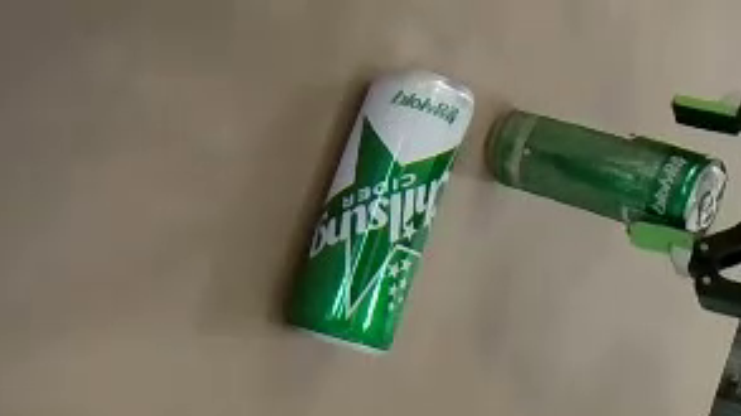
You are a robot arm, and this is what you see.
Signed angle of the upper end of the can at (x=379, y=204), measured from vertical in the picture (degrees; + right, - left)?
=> 20
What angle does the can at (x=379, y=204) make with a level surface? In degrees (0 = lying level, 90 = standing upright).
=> 3°.
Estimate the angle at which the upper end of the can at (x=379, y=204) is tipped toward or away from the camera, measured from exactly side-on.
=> Away from the camera by 3°.
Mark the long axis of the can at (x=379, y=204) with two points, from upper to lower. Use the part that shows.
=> (x=432, y=72) and (x=332, y=337)
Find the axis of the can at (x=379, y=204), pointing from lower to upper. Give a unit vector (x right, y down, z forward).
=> x=0.32, y=-0.95, z=0.04
